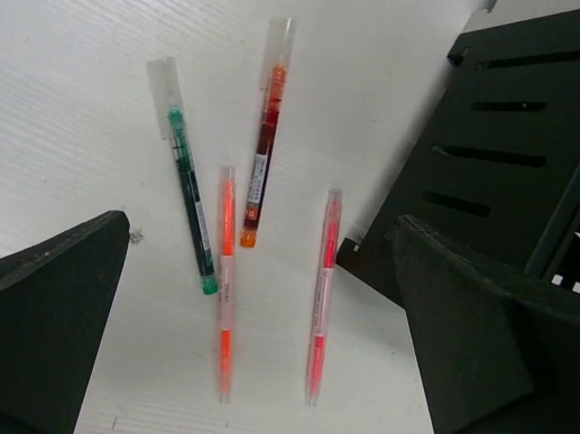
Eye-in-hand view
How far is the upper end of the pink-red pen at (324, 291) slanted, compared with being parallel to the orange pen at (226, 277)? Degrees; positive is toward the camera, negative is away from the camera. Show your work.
Ends: upper (336, 189); lower (310, 405)
Axis, lower to upper (right, down, forward): (0.11, -0.98, -0.19)
Other ends: upper (228, 166); lower (224, 402)
Other axis, lower to upper: (0.04, -0.98, -0.22)
Result: -2
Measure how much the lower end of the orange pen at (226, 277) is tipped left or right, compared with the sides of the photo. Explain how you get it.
Ends: lower (224, 402); upper (228, 166)
Result: 1 deg left
